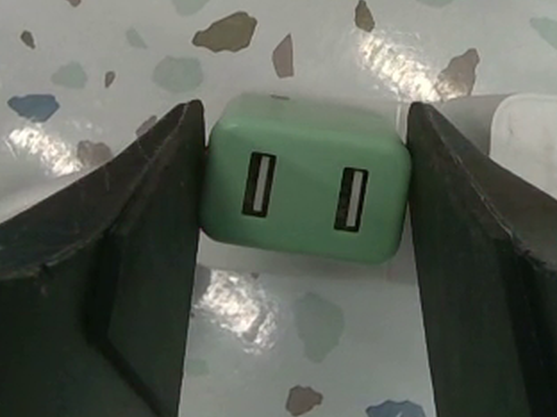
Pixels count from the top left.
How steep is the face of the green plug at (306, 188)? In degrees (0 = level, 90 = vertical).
8 degrees
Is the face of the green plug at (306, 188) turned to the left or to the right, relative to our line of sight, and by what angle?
left by 3 degrees
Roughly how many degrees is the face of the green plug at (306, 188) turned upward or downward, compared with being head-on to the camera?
down by 14 degrees
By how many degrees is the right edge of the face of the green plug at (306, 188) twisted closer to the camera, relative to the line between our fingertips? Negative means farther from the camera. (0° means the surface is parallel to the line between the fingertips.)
2
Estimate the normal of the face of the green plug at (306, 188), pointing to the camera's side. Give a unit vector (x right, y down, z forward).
x=-0.08, y=0.26, z=-0.96
